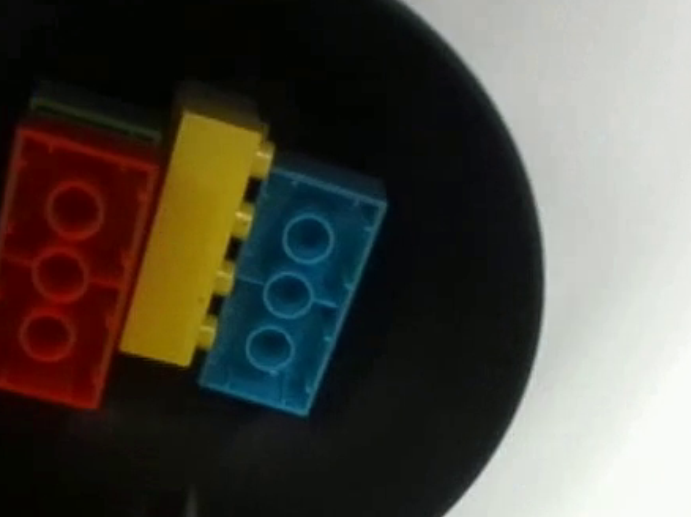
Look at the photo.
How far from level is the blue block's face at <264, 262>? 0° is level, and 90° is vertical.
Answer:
11 degrees
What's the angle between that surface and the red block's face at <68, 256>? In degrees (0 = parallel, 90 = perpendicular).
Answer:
11 degrees
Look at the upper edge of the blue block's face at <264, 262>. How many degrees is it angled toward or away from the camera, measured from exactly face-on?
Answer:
toward by 20 degrees
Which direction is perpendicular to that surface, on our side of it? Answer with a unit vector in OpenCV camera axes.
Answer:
(-0.06, 0.34, -0.94)
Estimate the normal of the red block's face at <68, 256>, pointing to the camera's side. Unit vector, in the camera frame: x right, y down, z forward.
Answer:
(0.09, 0.43, -0.90)
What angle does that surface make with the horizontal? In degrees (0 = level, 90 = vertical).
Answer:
2 degrees
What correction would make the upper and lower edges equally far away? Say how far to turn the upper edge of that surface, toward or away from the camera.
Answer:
turn it away from the camera by 25 degrees
